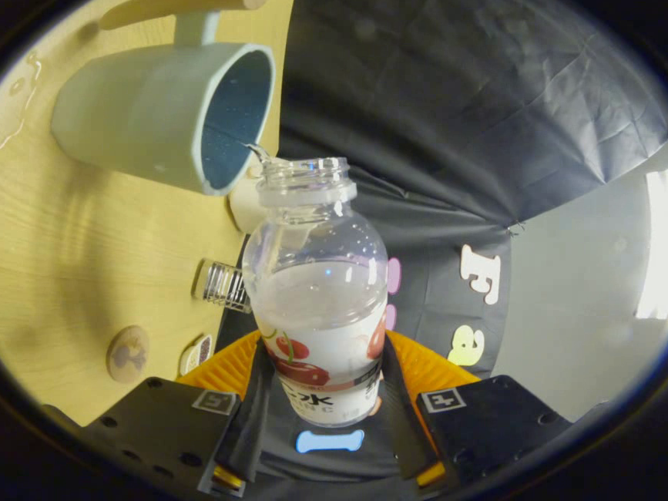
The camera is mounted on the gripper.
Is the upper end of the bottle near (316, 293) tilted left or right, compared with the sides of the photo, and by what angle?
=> 7 degrees left
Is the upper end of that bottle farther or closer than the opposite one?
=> closer
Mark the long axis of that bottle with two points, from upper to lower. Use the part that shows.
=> (301, 156) and (337, 427)
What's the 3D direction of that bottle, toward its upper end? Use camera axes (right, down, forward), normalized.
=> (-0.09, -0.98, -0.17)
